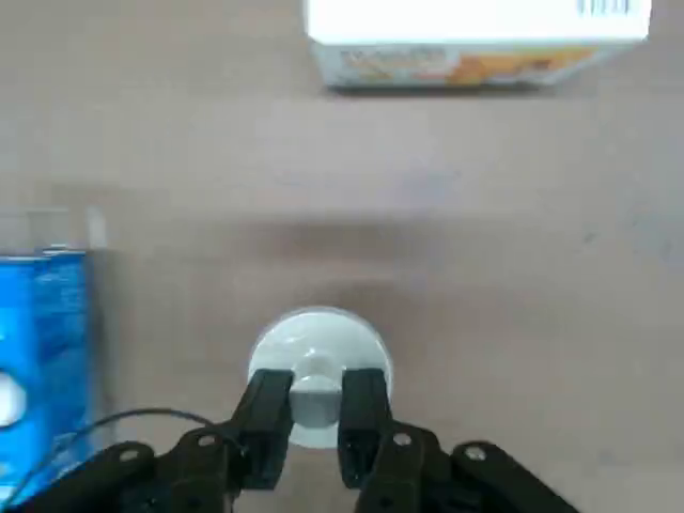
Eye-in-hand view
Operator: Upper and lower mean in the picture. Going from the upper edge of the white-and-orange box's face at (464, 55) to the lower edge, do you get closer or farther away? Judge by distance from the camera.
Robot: farther away
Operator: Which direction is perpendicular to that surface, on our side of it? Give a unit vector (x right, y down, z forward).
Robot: (0.01, 0.99, 0.15)
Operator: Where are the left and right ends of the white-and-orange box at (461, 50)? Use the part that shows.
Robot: (308, 57) and (646, 40)
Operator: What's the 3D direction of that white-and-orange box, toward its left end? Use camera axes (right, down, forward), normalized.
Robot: (-0.99, 0.00, 0.12)
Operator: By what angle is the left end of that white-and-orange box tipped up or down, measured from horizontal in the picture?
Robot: 3 degrees down
